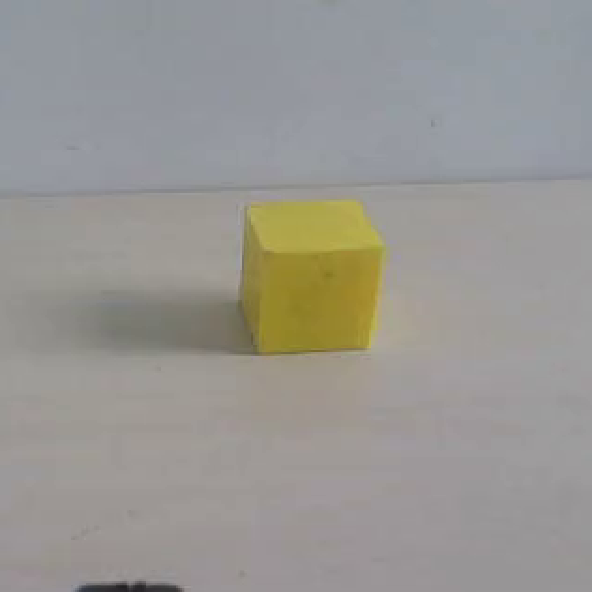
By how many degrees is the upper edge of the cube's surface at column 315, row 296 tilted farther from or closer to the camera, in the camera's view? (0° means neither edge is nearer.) closer to the camera by 31°
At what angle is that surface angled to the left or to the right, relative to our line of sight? to the right by 12°
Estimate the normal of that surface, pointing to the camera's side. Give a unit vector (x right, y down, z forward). (0.16, 0.51, -0.85)
